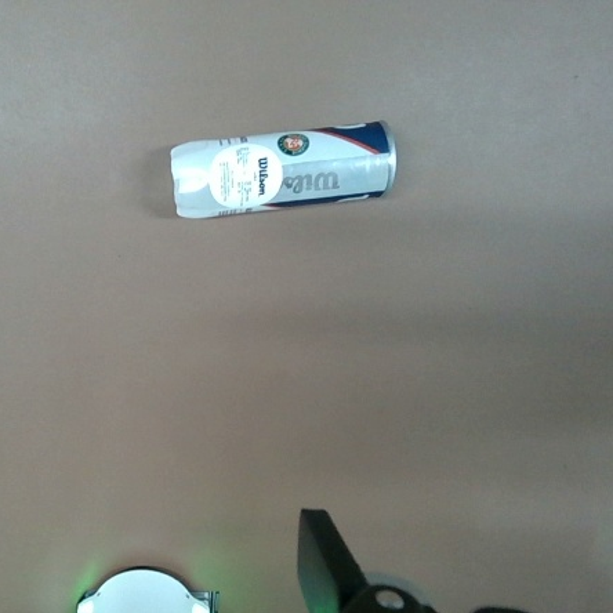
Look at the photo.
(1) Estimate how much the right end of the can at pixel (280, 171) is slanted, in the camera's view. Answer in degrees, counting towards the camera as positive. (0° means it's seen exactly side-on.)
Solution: -11
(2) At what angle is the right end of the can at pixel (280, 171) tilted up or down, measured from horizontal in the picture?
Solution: 6° up
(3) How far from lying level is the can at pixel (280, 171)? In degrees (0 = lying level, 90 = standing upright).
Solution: 1°
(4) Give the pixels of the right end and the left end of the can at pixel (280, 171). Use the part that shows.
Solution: (395, 158) and (173, 183)
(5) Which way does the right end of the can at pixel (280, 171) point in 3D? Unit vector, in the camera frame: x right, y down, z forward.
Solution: [0.97, -0.10, 0.21]
